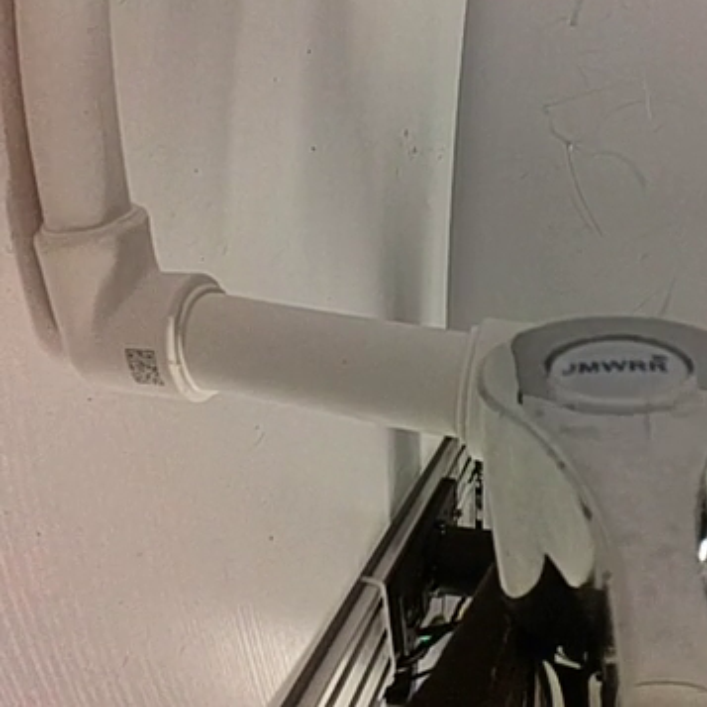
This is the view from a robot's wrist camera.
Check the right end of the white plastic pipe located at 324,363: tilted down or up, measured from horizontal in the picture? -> down
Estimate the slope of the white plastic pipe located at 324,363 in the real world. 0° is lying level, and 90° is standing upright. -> 87 deg
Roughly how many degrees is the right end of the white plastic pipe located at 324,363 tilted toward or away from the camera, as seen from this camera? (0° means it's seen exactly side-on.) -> toward by 25 deg
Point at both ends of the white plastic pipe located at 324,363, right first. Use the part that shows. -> 466,387 and 182,334
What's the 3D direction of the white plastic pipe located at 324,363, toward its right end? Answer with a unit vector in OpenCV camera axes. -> [0.92, 0.14, -0.36]
